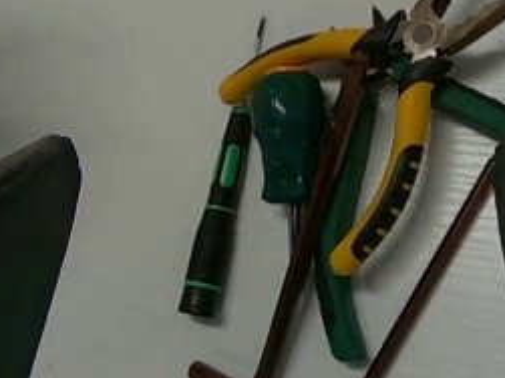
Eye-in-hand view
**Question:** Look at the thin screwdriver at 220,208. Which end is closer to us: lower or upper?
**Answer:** Lower.

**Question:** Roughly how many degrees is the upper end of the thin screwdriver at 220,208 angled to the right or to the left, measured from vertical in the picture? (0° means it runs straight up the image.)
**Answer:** Right by 13°.

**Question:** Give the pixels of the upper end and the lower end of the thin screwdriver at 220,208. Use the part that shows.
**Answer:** 244,103 and 196,318

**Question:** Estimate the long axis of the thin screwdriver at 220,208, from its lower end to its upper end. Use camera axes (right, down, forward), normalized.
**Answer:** (0.20, -0.96, 0.21)

